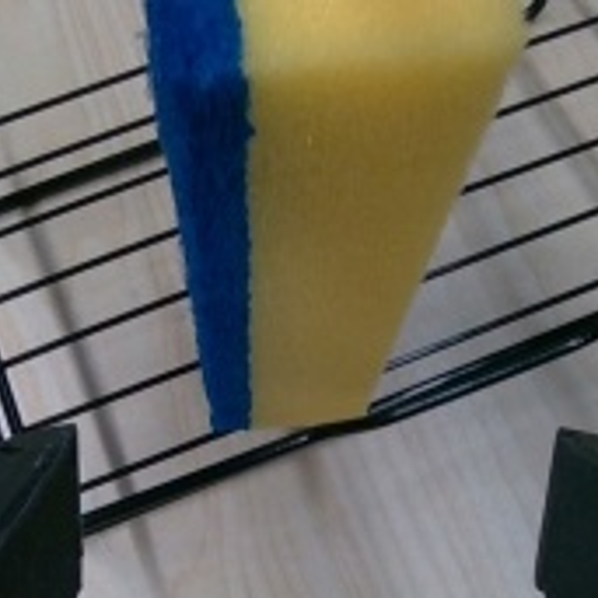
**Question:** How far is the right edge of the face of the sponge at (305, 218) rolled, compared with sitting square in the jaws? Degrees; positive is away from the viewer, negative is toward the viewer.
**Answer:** 4

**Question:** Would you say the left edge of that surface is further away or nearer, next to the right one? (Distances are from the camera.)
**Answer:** Nearer

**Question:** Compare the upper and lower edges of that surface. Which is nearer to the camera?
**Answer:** Upper

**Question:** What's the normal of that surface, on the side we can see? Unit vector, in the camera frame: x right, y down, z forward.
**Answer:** (0.11, 0.87, -0.48)

